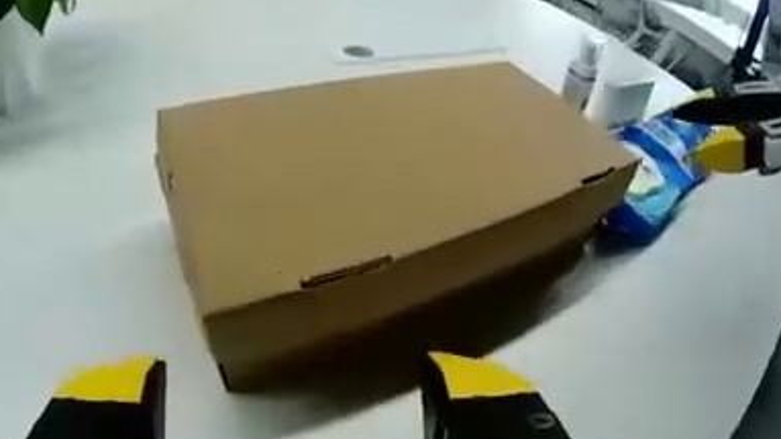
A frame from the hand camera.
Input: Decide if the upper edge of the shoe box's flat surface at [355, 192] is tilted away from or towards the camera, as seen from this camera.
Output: away from the camera
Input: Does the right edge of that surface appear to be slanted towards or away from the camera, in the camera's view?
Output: away from the camera
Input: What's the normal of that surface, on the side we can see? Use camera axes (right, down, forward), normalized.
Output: [0.16, -0.69, -0.70]
